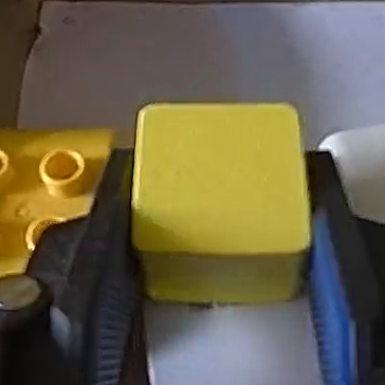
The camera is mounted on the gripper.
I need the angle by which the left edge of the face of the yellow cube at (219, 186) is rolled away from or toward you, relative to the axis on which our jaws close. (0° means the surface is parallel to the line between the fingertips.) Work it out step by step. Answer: Normal (right, down, forward): x=-0.05, y=-0.45, z=-0.89
Line between the fingertips: x=1.00, y=0.01, z=-0.03
Result: Away by 2 degrees.
